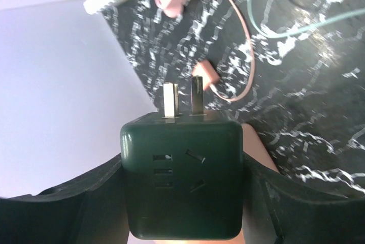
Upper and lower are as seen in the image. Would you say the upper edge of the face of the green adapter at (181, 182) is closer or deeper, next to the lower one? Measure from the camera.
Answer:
Closer
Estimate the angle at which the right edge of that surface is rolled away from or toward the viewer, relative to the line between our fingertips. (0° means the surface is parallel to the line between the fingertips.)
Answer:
3 deg toward
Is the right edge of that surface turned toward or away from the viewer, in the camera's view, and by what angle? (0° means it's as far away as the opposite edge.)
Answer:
6 deg toward
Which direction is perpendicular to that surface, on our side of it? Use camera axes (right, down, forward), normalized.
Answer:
[-0.09, 0.10, -0.99]
